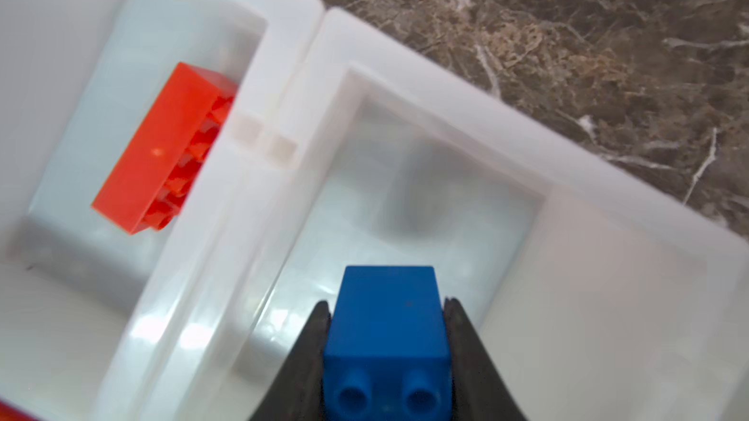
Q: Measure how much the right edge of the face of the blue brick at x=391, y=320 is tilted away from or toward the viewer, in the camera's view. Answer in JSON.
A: {"direction": "away", "degrees": 1}
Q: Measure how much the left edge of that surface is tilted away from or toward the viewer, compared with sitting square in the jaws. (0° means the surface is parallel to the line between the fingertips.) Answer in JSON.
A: {"direction": "toward", "degrees": 1}
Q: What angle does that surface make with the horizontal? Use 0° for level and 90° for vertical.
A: 82 degrees
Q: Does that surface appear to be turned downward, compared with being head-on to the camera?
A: no
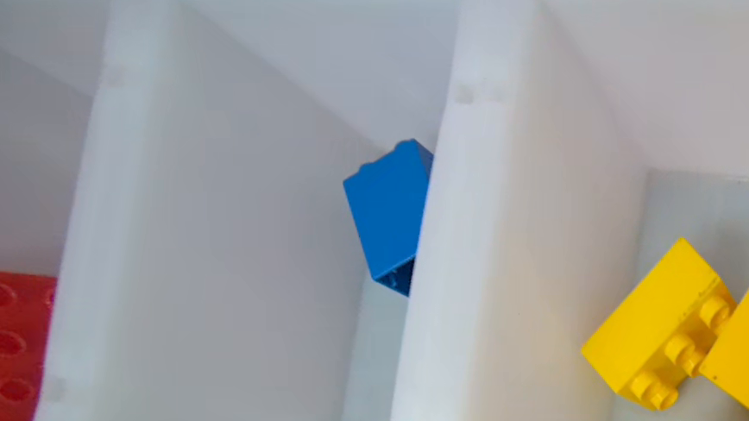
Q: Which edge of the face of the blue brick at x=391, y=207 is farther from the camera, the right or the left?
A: left
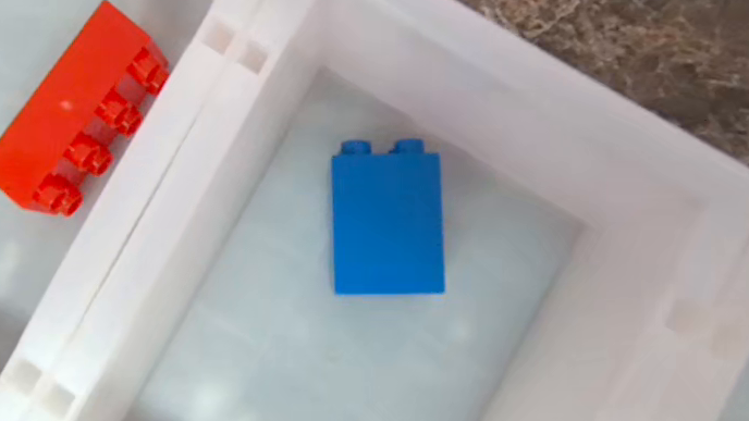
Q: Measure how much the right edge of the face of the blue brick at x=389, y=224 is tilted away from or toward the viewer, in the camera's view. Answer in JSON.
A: {"direction": "away", "degrees": 7}
